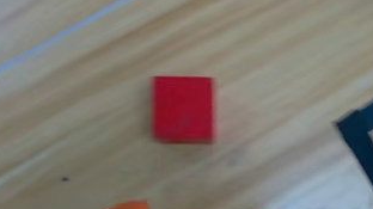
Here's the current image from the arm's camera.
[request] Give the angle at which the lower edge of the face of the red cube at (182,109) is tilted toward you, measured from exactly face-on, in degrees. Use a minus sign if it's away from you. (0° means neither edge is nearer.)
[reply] 8
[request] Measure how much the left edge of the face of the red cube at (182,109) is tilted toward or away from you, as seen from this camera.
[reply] Away from me by 6°
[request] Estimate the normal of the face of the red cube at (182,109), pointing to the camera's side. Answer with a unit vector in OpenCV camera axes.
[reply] [-0.09, -0.15, -0.98]
